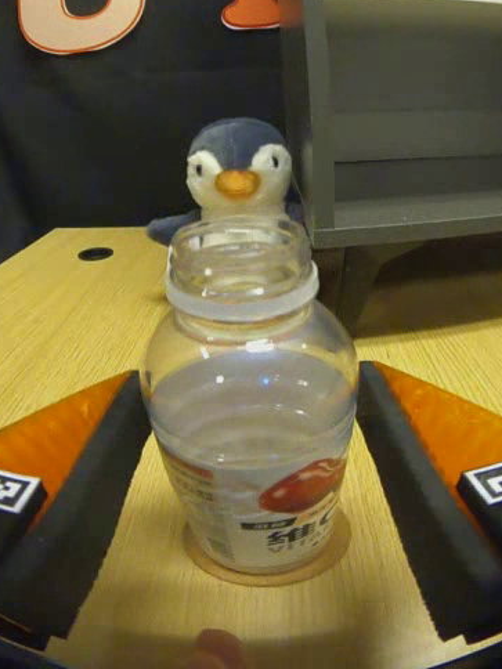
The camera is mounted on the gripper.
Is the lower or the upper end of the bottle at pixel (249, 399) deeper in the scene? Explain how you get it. Ends: upper (242, 216); lower (259, 572)
Axis, lower to upper (right, down, forward): [-0.03, -0.95, -0.31]
Result: lower
